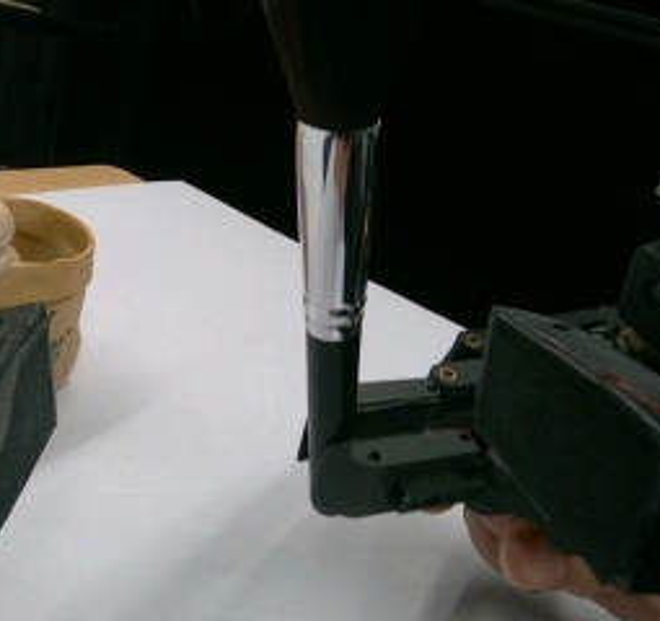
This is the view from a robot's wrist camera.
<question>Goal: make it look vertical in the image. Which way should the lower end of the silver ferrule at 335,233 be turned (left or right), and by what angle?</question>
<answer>0 degrees</answer>
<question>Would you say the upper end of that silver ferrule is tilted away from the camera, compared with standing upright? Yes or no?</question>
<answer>no</answer>
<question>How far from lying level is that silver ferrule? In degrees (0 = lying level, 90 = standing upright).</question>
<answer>64 degrees</answer>
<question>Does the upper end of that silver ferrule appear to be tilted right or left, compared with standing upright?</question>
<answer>left</answer>
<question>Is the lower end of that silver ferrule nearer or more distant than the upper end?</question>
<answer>more distant</answer>
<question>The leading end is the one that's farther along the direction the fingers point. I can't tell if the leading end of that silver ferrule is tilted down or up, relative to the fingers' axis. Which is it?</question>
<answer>down</answer>
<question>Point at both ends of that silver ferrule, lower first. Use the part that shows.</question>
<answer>335,340 and 334,121</answer>
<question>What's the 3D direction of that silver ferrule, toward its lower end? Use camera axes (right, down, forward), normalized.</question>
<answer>(0.01, 0.76, 0.65)</answer>
